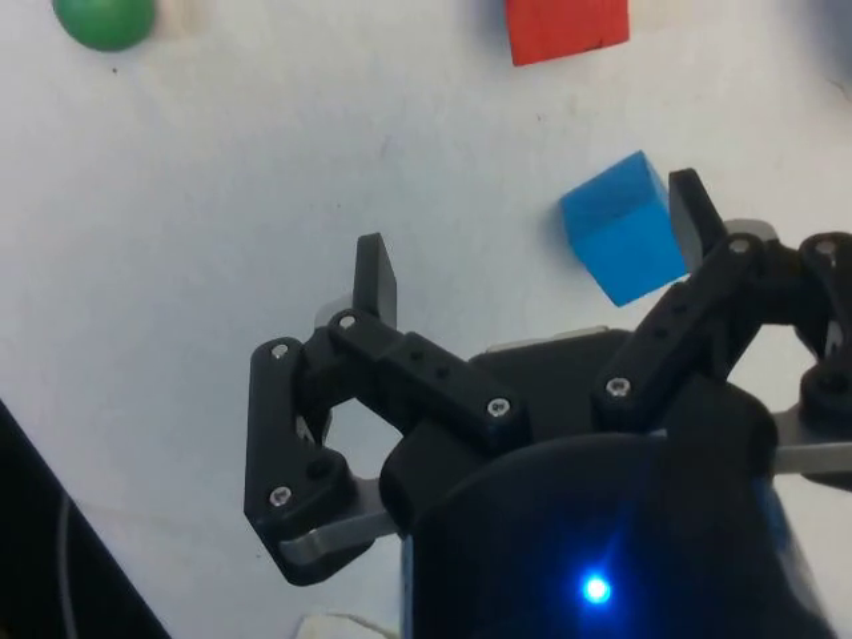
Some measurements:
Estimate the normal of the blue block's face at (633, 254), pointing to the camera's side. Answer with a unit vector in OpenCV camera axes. [-0.06, 0.61, -0.79]
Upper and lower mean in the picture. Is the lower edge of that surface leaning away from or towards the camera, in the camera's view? Away from the camera.
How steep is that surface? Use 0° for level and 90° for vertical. 2 deg.
